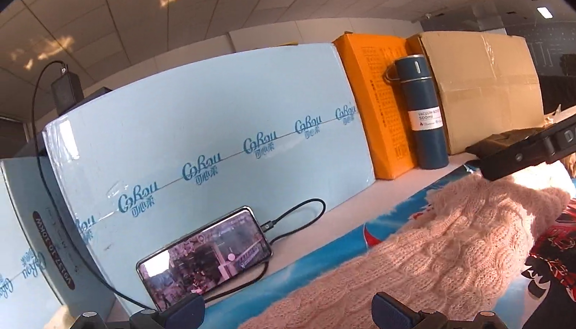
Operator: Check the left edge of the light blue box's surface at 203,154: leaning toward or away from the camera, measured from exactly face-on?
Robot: Toward
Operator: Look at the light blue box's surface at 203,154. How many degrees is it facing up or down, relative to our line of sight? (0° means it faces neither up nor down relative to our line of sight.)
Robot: Up by 8 degrees
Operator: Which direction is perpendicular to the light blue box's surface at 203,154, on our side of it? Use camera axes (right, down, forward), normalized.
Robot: [0.53, -0.08, -0.85]
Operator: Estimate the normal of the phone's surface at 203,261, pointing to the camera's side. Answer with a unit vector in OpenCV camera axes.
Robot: [0.36, -0.35, -0.86]
